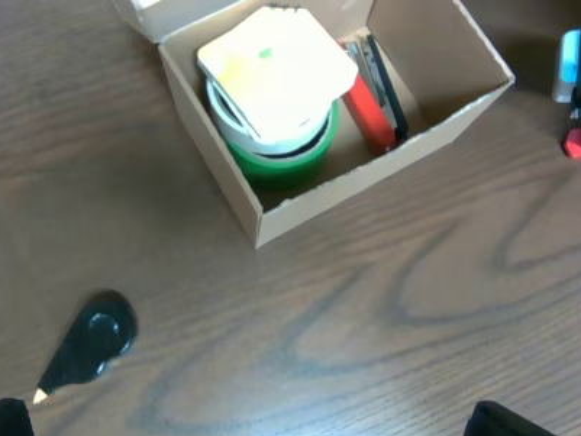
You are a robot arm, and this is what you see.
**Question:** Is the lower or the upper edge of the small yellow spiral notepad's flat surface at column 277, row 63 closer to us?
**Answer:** Lower

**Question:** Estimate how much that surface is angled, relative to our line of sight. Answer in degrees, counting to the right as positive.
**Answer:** -2

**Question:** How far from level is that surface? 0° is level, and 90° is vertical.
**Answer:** 6°

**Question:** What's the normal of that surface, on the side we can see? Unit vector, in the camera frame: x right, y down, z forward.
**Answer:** (0.01, -0.33, -0.94)

